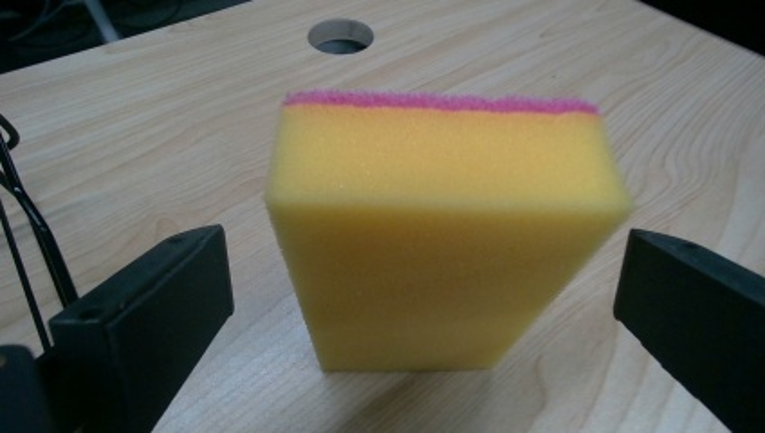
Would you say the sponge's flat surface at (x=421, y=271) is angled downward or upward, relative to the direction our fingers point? Down.
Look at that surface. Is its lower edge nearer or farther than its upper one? Farther.
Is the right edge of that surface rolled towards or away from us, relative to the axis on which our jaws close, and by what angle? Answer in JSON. {"direction": "away", "degrees": 1}
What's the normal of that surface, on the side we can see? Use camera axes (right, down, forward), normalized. (0.02, 0.80, -0.60)
